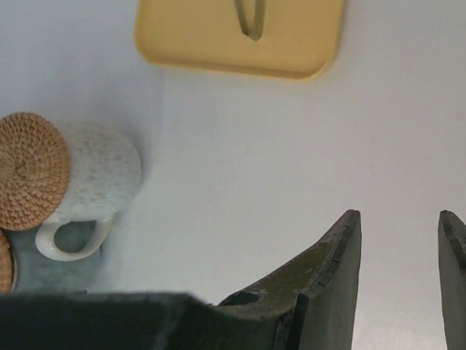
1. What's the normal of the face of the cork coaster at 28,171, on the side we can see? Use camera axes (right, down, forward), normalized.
[-0.55, -0.03, -0.83]
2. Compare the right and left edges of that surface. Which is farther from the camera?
The left edge
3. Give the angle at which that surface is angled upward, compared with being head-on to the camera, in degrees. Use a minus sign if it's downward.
4
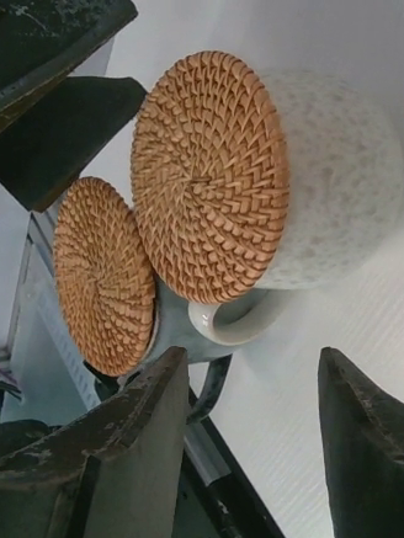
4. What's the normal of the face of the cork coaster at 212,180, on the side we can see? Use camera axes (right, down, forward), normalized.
[-0.80, 0.10, -0.59]
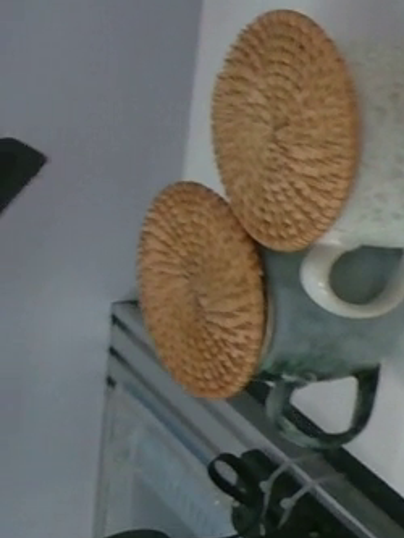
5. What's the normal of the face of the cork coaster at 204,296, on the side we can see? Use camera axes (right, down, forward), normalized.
[-0.89, 0.06, -0.45]
